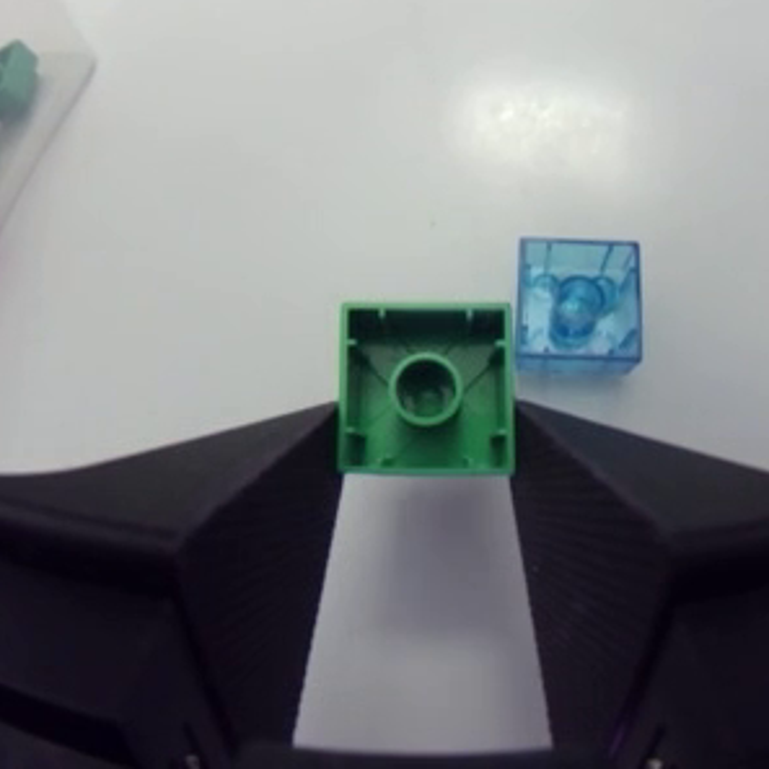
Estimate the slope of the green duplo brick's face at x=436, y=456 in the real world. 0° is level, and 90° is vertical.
8 degrees

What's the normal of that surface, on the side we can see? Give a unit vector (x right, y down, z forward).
[-0.08, -0.20, -0.98]

